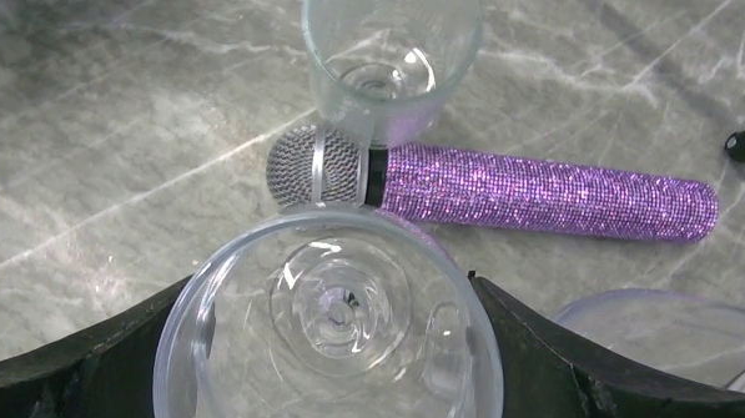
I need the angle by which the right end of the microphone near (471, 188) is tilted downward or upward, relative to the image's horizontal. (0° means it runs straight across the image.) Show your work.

Ends: right (716, 220); left (267, 162)
Result: down by 7 deg

